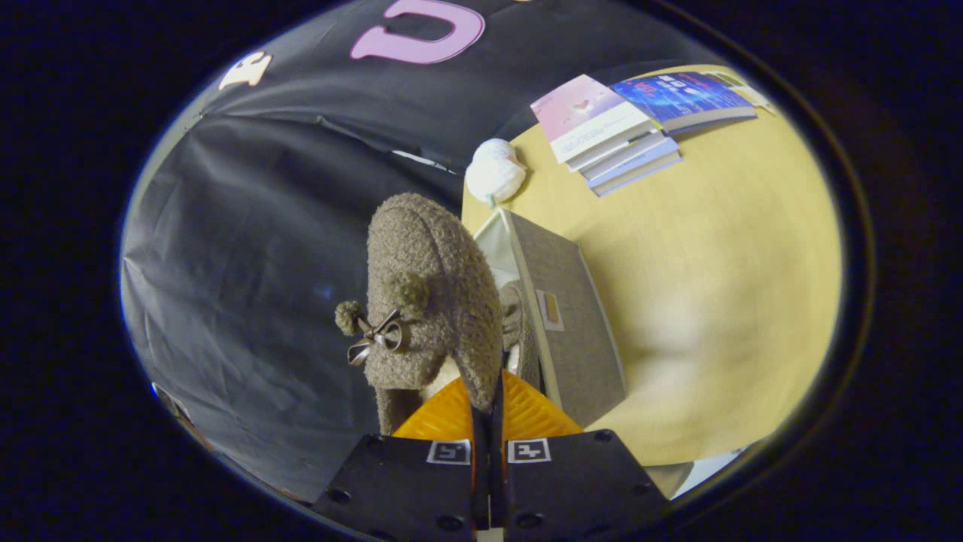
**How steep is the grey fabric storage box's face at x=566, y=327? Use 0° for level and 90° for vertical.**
86 degrees

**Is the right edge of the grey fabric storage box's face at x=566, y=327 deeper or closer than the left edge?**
Deeper

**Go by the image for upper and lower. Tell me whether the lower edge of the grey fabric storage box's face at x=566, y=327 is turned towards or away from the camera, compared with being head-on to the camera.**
Towards the camera

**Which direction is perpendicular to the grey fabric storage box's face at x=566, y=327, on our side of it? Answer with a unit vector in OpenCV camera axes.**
[0.65, -0.46, -0.61]

